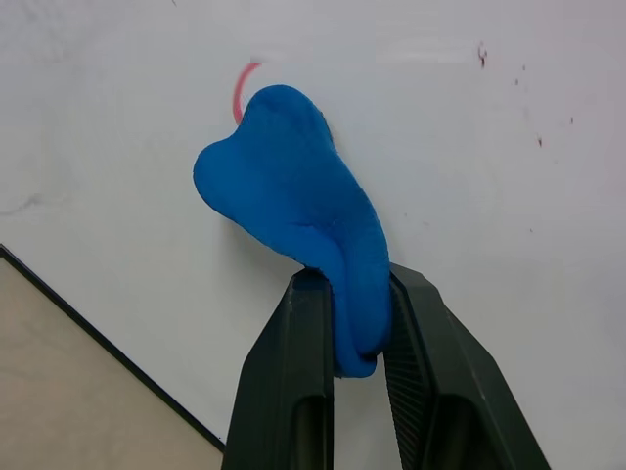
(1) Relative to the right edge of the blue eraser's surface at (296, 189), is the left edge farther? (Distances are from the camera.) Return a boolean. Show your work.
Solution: Normal (right, down, forward): x=-0.23, y=0.01, z=-0.97
Result: True
